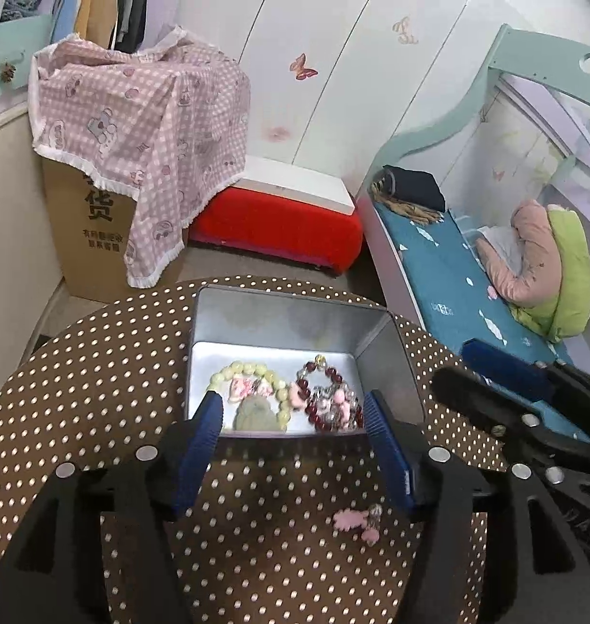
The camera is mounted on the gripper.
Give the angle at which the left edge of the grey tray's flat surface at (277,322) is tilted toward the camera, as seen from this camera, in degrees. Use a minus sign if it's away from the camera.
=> 6
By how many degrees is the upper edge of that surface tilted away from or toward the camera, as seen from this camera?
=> 54 deg toward
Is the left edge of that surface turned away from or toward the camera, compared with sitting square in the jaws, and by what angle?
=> 6 deg toward
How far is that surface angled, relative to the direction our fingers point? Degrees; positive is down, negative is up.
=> 38
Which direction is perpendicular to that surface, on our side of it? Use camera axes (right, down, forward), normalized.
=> [0.10, 0.78, -0.61]
